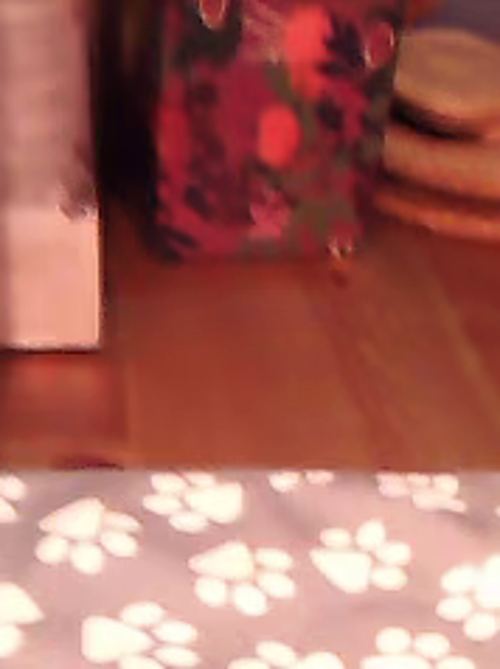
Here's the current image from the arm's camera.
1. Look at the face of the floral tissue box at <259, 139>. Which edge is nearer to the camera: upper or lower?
Upper.
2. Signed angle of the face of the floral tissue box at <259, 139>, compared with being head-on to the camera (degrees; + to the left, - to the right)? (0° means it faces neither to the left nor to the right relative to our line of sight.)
-14
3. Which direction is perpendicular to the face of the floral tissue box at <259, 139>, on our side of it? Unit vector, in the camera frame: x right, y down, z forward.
(0.23, 0.45, -0.86)
